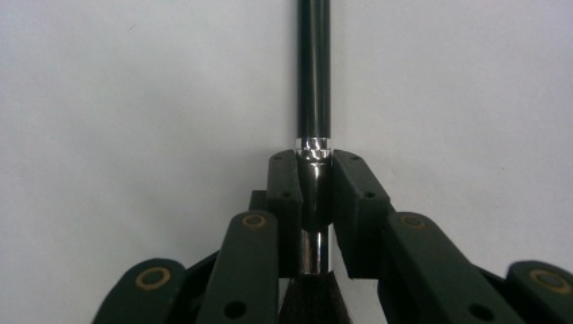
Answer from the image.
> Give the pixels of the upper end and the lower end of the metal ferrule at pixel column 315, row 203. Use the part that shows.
column 313, row 137 and column 317, row 273
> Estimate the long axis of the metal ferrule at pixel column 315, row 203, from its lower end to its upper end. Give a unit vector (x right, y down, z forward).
x=-0.03, y=-1.00, z=-0.06
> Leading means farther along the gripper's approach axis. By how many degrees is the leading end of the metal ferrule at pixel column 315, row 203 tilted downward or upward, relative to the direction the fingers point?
75° up
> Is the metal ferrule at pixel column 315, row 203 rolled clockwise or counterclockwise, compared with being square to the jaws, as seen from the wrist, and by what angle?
2° CCW
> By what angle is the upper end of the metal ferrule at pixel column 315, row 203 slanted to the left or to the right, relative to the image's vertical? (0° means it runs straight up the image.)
2° left
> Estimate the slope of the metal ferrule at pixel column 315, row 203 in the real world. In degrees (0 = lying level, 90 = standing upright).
3°
